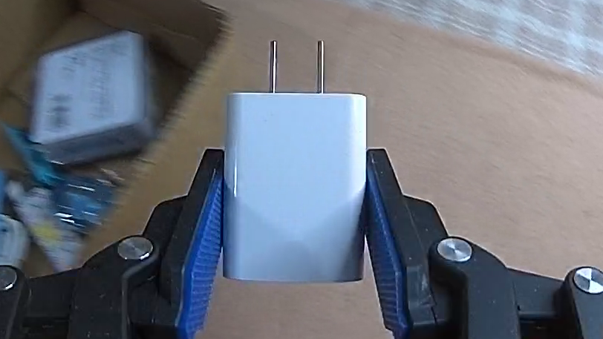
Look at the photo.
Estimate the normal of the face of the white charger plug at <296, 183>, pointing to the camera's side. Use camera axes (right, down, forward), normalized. [0.00, 0.01, -1.00]
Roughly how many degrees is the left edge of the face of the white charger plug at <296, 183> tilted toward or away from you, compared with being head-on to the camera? 0°
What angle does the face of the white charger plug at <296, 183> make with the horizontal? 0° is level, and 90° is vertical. 22°
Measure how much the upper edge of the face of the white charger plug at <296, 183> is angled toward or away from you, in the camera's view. toward me by 2°
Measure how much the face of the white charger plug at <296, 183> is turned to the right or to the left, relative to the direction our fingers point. to the left by 1°
